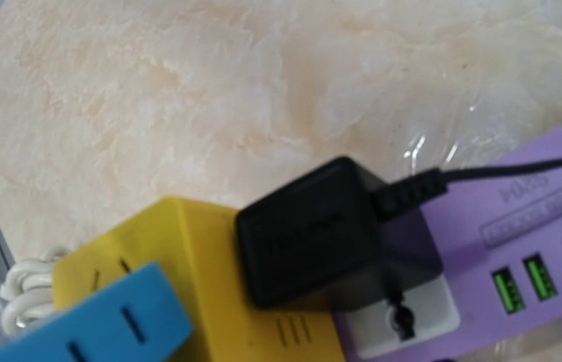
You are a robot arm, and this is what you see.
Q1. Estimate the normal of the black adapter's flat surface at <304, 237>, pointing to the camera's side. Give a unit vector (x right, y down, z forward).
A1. x=-0.55, y=-0.24, z=-0.80

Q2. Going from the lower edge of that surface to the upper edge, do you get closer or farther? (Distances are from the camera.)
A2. Farther.

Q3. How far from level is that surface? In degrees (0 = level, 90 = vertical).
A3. 1 degree.

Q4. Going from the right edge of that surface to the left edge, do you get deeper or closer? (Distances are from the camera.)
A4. Deeper.

